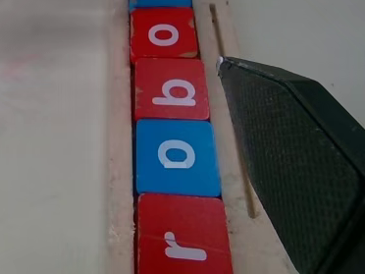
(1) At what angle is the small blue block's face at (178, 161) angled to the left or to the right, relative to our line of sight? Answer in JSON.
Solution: {"direction": "right", "degrees": 6}
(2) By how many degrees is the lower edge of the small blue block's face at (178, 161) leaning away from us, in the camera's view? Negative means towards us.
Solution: -22
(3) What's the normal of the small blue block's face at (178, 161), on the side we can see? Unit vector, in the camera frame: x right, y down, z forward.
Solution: (0.10, -0.42, -0.90)
